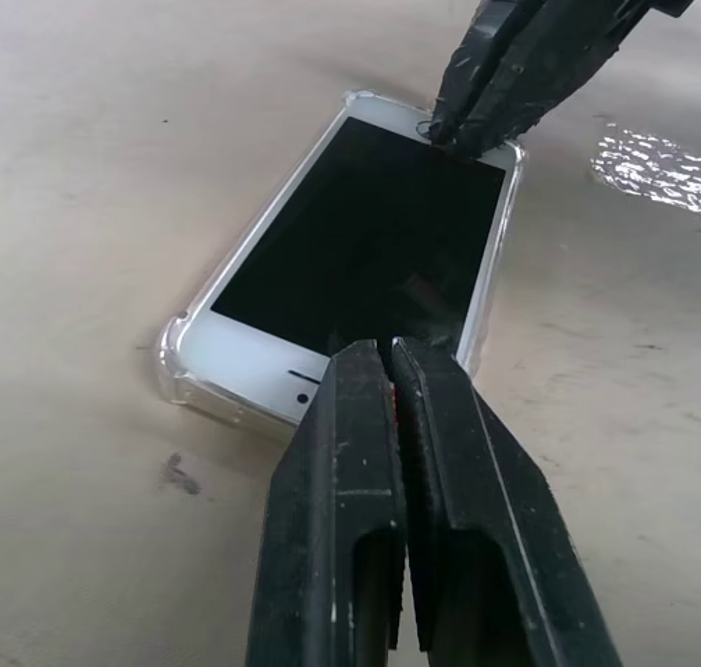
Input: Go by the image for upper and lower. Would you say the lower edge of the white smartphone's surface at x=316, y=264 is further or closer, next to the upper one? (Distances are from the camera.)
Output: closer
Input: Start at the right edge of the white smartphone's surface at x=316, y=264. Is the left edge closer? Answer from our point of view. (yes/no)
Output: yes
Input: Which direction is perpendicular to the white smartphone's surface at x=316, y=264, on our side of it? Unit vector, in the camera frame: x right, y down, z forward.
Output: x=0.19, y=-0.58, z=-0.79
